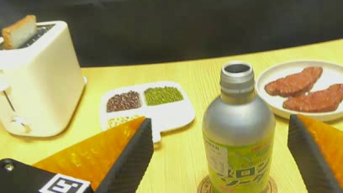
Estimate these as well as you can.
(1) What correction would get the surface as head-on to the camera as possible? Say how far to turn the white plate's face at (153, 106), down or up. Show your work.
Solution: Normal (right, down, forward): (-0.12, -0.80, -0.59)
Result: Turn it down by 52 degrees
